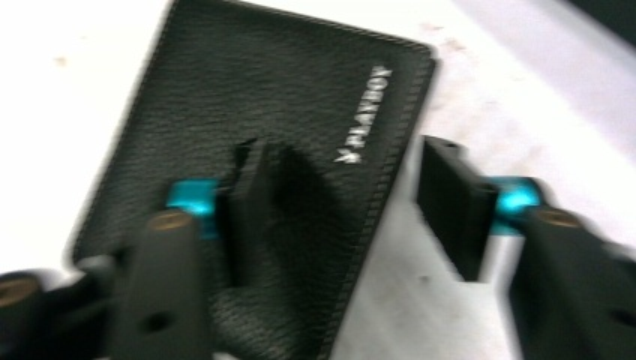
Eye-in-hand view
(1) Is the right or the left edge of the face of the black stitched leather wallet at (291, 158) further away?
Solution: The left edge
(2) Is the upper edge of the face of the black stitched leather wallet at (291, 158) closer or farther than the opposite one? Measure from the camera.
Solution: Farther
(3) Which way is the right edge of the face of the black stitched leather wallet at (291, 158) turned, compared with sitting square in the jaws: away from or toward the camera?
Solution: Toward the camera
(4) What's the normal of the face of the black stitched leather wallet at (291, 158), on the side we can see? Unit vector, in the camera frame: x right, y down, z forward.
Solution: (-0.19, -0.12, -0.97)
